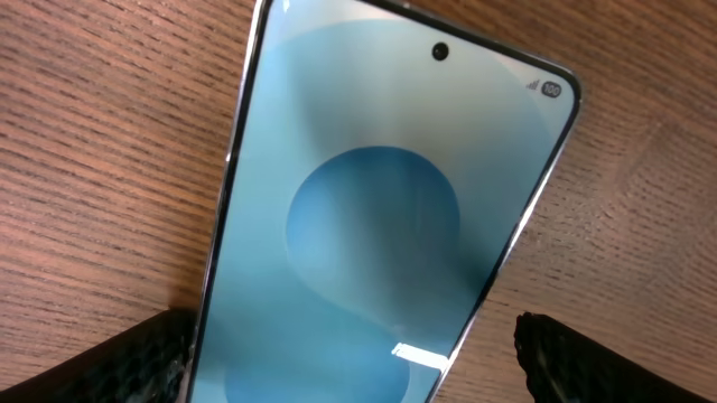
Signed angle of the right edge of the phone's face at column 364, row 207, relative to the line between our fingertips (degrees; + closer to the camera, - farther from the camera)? -7
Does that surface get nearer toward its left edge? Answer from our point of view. yes
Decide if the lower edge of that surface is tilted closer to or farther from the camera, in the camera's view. farther from the camera
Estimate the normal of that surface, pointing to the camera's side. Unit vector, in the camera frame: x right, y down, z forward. (0.12, 0.37, -0.92)
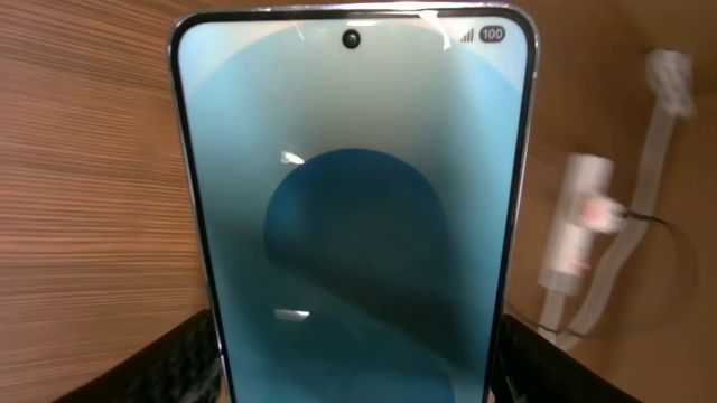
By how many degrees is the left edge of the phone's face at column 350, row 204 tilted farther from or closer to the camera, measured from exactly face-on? farther from the camera by 1 degree
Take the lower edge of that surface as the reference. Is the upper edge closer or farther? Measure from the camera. closer
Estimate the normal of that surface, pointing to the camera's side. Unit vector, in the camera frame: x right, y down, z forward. (0.00, 0.27, -0.96)
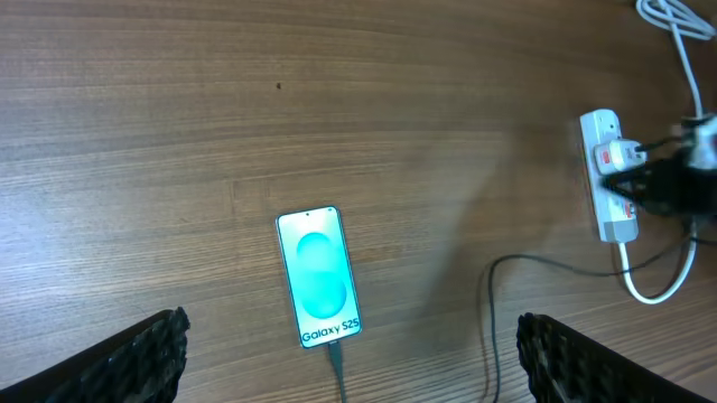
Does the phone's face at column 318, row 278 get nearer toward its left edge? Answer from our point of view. yes
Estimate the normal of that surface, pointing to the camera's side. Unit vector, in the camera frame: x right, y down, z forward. (0.27, -0.13, -0.95)
